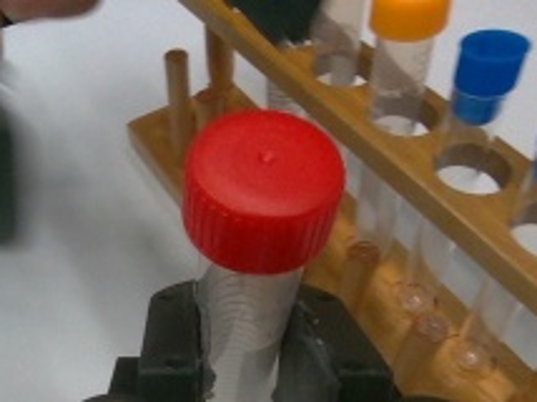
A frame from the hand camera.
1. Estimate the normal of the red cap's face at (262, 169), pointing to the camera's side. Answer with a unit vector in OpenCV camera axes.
(0.13, -0.65, -0.75)
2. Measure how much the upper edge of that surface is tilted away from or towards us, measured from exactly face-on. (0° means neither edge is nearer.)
away by 44°
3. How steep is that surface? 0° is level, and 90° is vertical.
6°
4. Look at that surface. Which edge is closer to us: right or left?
left
